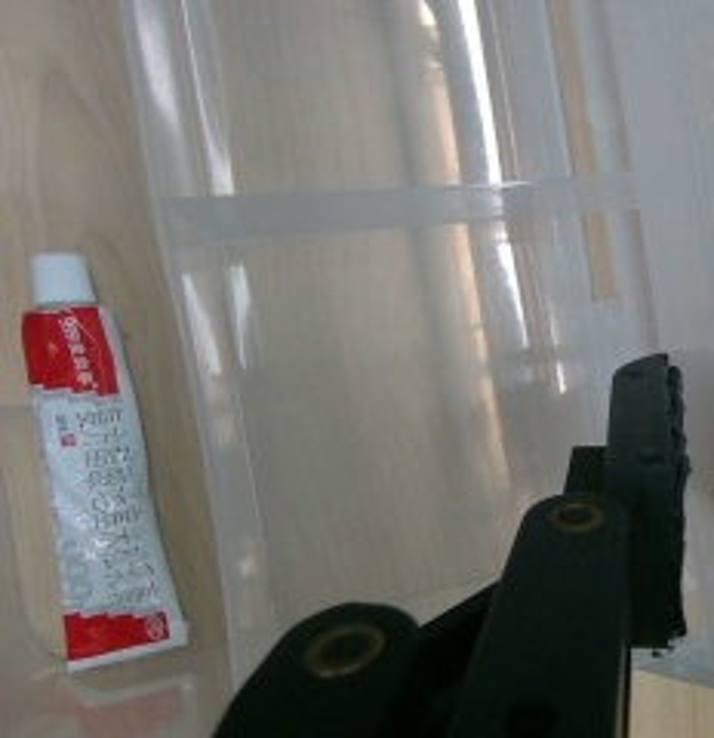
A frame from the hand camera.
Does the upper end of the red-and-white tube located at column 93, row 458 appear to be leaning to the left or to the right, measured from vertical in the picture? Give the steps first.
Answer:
Ends: upper column 60, row 253; lower column 124, row 664
Result: left
